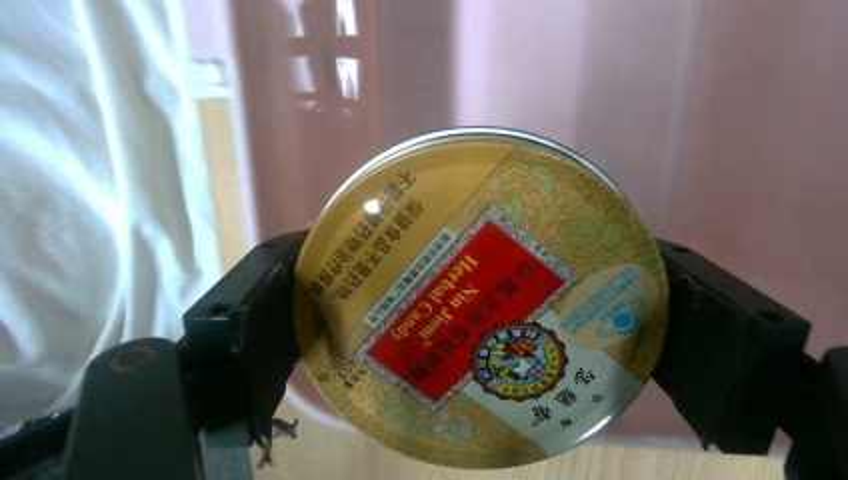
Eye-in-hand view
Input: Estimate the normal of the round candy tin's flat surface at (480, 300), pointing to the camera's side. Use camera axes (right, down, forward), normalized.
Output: [-0.08, 0.28, -0.96]
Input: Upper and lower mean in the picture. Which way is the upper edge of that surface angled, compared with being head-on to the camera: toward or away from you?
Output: toward
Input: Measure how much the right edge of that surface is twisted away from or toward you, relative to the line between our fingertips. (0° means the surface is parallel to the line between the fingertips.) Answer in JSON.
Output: {"direction": "toward", "degrees": 5}
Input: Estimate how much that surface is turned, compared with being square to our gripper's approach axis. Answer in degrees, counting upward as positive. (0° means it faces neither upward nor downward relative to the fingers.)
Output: 1
